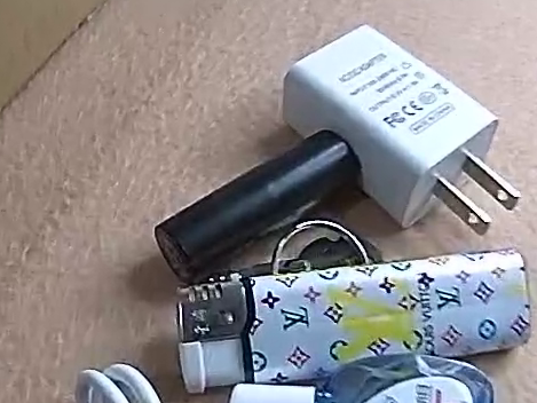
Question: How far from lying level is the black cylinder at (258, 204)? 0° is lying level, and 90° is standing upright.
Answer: 0°

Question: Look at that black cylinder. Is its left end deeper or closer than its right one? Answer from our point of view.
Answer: Closer

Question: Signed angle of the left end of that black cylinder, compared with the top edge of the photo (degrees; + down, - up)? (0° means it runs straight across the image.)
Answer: 31

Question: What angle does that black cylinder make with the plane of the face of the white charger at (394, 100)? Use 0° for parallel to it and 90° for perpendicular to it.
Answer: 0°

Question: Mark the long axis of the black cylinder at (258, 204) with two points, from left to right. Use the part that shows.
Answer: (165, 261) and (351, 147)

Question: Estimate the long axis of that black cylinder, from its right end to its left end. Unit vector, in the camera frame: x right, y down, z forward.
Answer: (-0.78, 0.48, -0.41)

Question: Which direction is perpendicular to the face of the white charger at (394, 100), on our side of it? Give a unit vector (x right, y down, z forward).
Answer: (0.03, -0.61, -0.79)

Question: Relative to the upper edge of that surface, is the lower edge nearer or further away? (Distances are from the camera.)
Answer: Nearer

